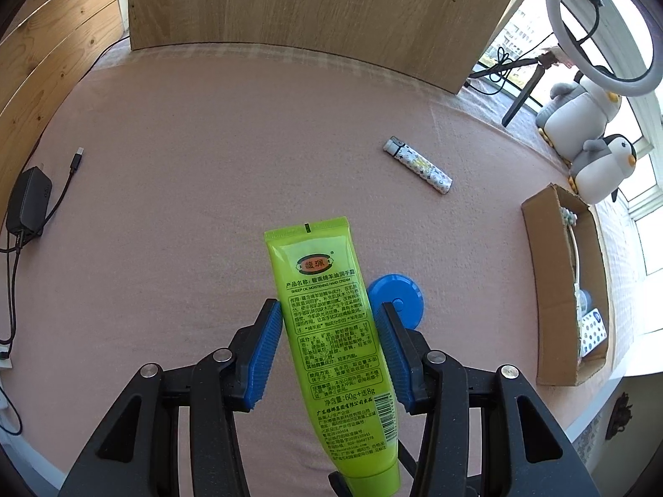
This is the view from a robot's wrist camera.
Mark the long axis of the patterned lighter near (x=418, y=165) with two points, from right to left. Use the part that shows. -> (x=450, y=190) and (x=386, y=141)
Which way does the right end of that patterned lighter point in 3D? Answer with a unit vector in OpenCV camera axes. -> x=0.81, y=0.59, z=0.02
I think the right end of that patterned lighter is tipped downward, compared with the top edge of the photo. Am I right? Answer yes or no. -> yes
